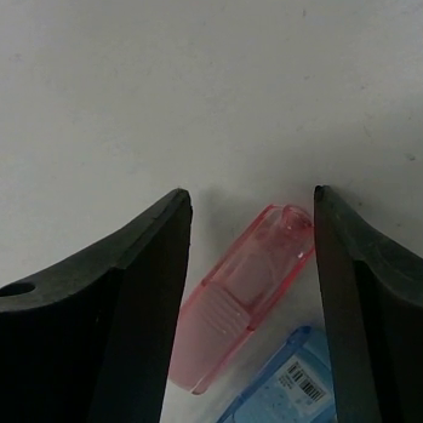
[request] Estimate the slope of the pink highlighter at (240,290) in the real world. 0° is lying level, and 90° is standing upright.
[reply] 4 degrees
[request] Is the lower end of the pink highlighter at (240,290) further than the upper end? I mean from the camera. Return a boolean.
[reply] true
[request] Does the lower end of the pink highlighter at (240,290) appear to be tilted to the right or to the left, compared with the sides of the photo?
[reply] left
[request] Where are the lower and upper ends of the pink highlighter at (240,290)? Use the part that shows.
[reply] (171,380) and (302,209)
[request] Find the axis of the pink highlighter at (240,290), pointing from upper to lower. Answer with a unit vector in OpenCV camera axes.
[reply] [-0.48, 0.72, 0.50]
